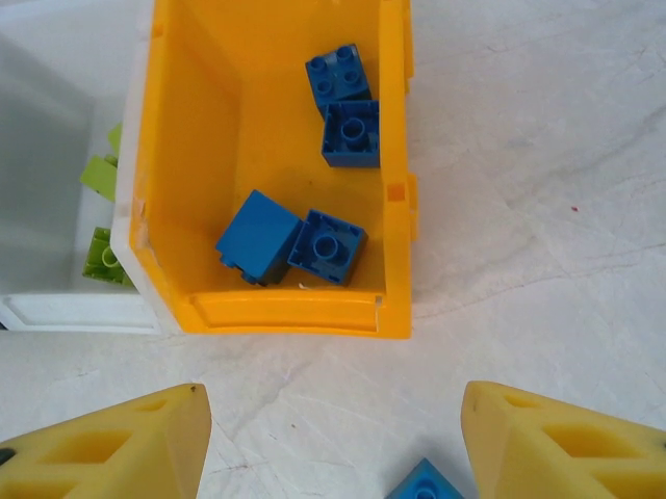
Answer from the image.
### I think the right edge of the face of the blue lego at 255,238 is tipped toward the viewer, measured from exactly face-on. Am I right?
Yes

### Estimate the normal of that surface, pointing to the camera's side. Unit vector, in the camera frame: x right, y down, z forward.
(-0.18, -0.17, -0.97)

